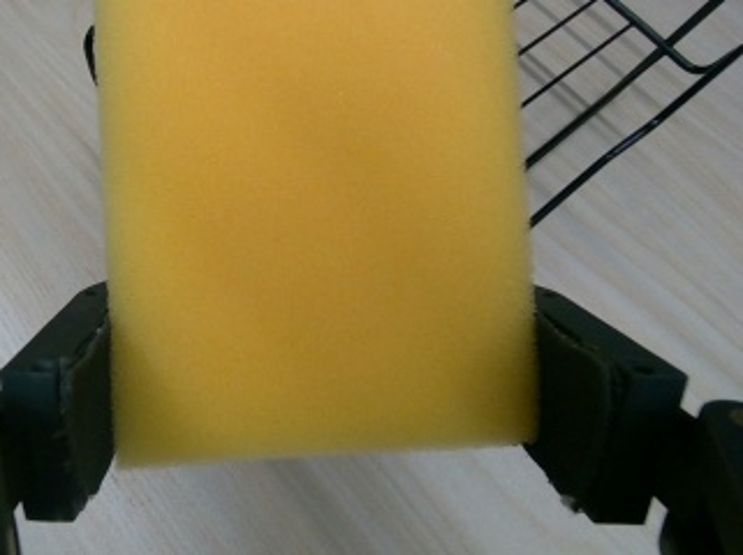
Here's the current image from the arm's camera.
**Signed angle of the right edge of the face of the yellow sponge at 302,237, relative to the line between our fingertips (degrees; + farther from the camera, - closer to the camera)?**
-1

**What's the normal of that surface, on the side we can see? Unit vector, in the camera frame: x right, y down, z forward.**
x=0.19, y=-0.01, z=-0.98

